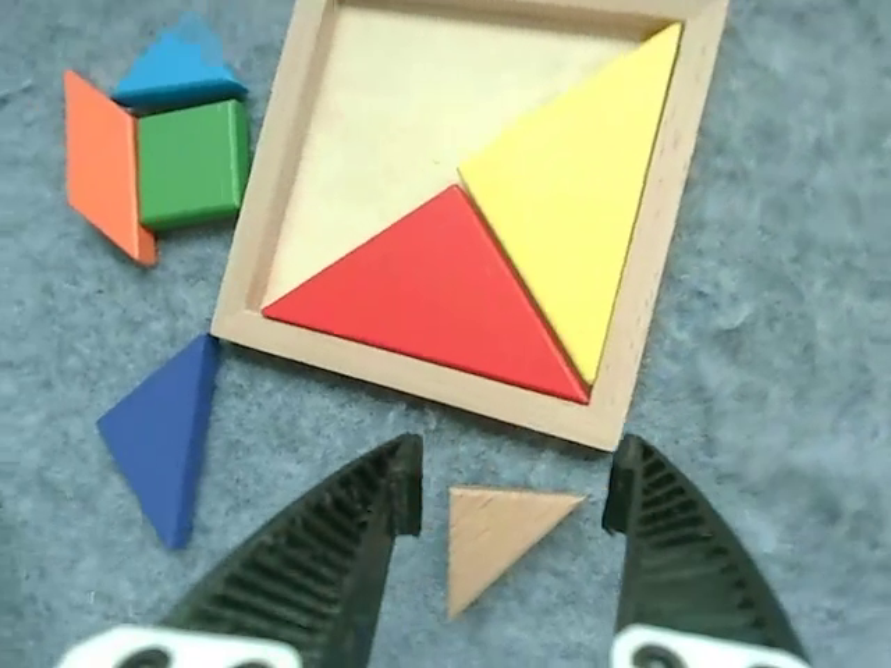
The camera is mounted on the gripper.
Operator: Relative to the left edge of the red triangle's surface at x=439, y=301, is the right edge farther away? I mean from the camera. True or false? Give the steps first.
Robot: Normal (right, down, forward): (-0.27, -0.09, -0.96)
Result: False.
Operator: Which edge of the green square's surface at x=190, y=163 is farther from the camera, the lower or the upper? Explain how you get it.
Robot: Normal (right, down, forward): (-0.26, -0.10, -0.96)
Result: Upper.
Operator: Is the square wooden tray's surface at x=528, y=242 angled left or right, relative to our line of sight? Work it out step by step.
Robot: Normal (right, down, forward): (-0.27, -0.09, -0.96)
Result: Left.
